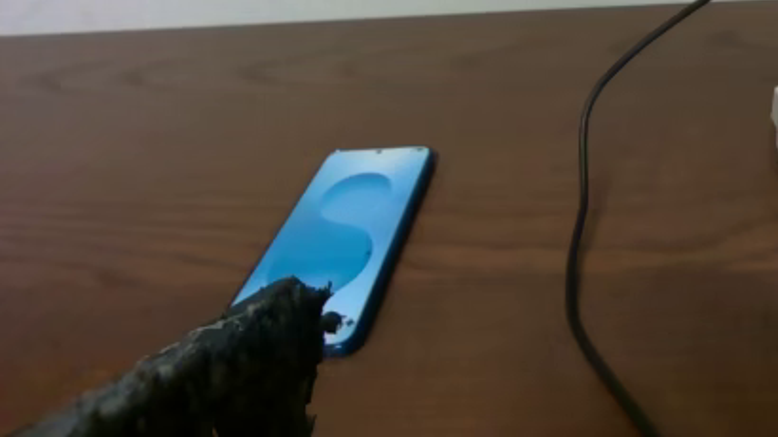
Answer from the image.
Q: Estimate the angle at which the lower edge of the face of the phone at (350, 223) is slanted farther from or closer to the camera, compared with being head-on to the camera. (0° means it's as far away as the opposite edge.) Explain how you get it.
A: Normal (right, down, forward): [-0.26, -0.72, -0.64]
Result: closer by 49°
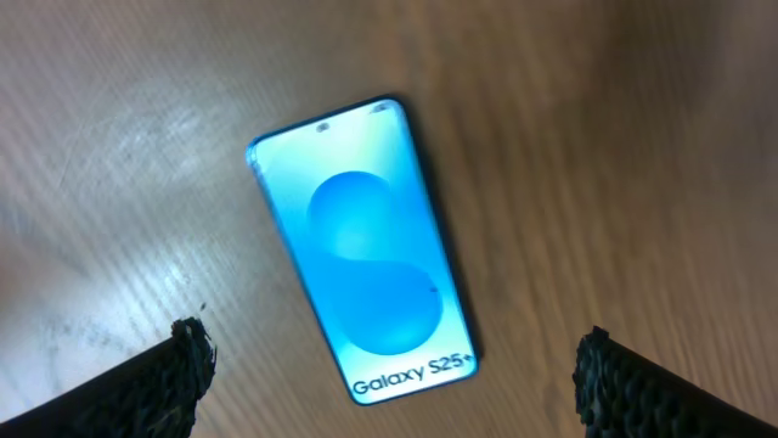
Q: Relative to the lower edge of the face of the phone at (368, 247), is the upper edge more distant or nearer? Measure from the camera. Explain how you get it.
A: Normal (right, down, forward): [0.02, 0.27, -0.96]
Result: nearer
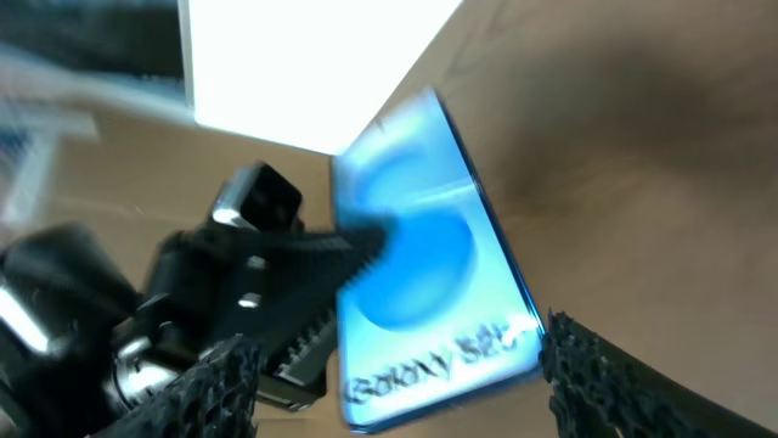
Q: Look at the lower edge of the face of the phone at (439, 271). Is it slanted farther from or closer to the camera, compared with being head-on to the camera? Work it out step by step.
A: Normal (right, down, forward): [-0.53, -0.53, -0.67]
Result: closer
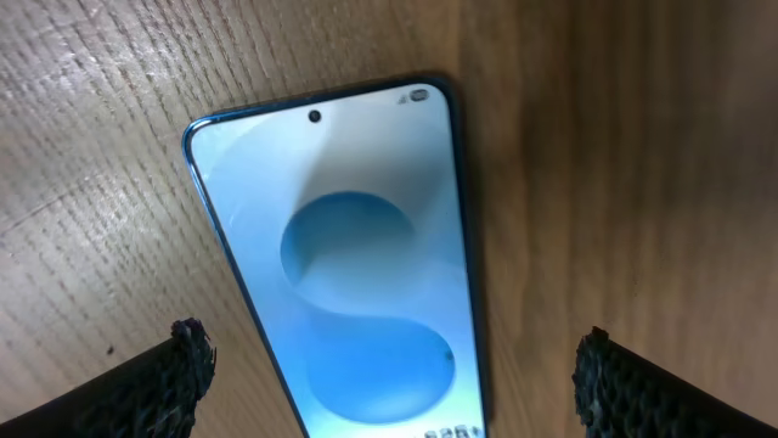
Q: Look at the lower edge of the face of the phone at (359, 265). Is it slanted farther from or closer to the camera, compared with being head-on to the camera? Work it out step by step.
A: Normal (right, down, forward): [0.08, 0.42, -0.91]
Result: farther
